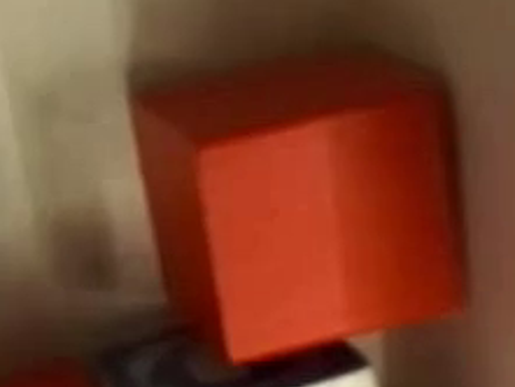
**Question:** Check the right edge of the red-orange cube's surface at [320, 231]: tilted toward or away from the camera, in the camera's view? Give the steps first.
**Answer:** Normal (right, down, forward): (0.32, 0.24, -0.92)
Result: away

